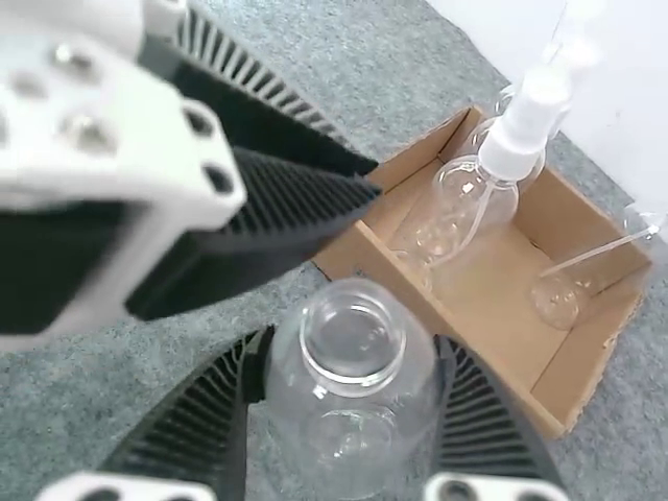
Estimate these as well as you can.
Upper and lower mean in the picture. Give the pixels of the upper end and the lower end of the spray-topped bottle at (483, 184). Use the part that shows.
(563, 75) and (414, 278)
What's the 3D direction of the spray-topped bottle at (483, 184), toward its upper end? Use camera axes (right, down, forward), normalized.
(0.18, -0.49, -0.85)
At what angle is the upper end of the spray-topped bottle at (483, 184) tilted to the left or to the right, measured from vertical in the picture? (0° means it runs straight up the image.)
36 degrees right
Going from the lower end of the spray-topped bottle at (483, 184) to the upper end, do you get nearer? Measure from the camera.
yes
